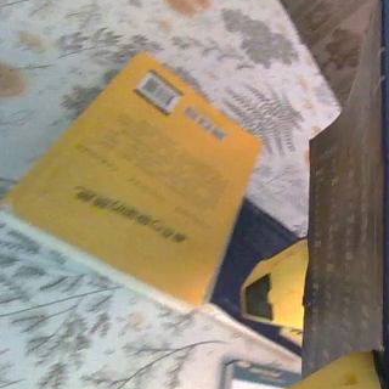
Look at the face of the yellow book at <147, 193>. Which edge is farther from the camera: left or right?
right
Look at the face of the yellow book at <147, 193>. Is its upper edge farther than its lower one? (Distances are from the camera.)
yes
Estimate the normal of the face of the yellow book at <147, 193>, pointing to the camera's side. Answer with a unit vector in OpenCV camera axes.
(0.50, -0.47, -0.73)
